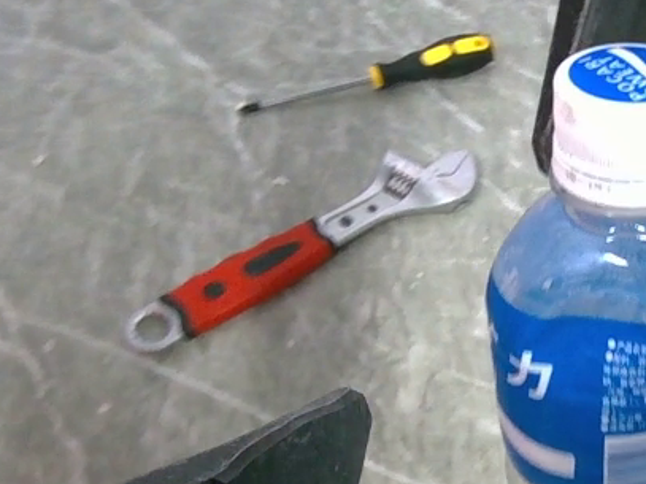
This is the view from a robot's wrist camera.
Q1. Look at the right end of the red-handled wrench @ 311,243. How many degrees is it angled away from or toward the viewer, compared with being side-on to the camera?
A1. Away by 13 degrees.

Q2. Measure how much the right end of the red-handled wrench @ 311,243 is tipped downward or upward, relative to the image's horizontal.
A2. Up by 30 degrees.

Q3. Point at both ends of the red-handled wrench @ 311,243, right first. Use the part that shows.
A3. 470,153 and 130,345

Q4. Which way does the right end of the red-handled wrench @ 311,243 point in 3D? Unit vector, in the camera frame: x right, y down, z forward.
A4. (0.83, -0.51, 0.23)

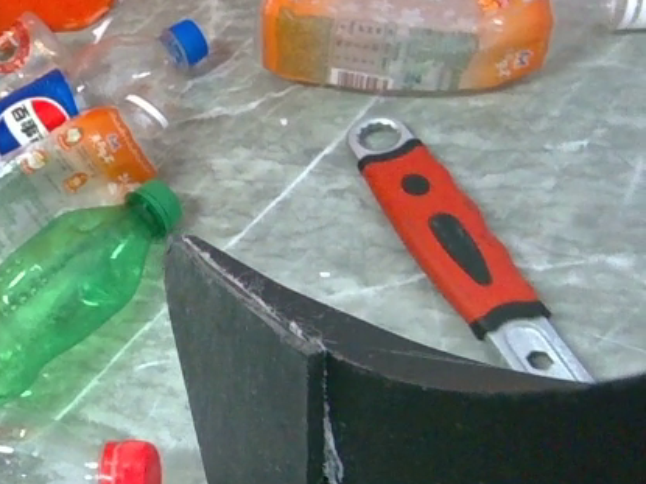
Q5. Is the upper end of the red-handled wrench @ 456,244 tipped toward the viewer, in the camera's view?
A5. Nope.

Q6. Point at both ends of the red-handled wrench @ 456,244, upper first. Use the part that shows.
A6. 365,119 and 563,392

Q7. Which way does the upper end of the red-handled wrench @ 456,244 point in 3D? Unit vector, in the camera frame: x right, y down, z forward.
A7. (-0.38, -0.78, 0.49)

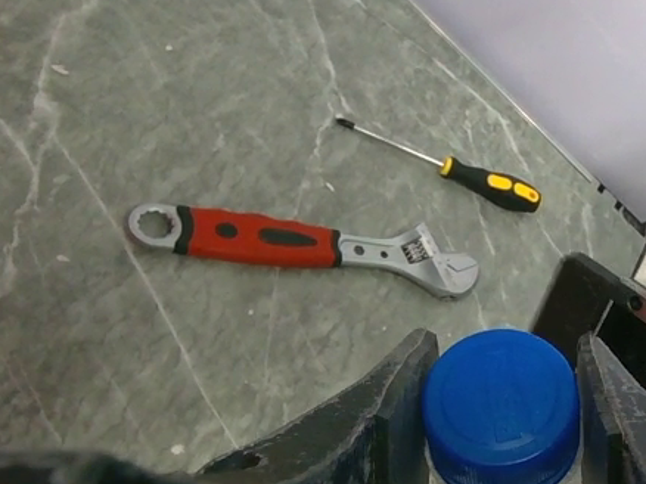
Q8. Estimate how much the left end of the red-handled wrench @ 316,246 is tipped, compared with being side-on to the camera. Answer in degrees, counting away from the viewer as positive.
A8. -21

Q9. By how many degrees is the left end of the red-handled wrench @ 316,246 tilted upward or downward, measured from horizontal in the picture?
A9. Up by 7 degrees.

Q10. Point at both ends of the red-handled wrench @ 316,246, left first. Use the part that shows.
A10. 126,223 and 478,266

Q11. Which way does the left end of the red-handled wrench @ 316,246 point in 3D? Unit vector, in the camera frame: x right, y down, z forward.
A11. (-0.93, -0.12, -0.35)

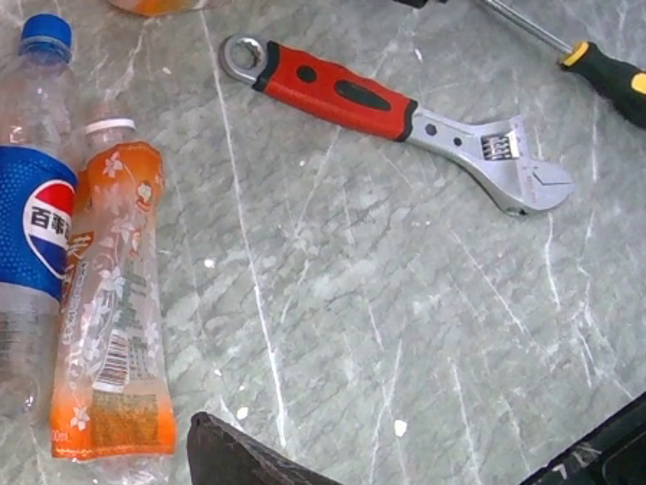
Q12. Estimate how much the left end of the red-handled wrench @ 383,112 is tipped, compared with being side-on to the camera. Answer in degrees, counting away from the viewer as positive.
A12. -26

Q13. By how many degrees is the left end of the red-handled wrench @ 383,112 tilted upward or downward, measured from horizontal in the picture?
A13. Up by 21 degrees.

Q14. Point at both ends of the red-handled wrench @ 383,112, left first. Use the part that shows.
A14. 220,49 and 575,186

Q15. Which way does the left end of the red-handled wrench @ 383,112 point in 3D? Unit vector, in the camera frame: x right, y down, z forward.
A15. (-0.83, -0.35, -0.43)

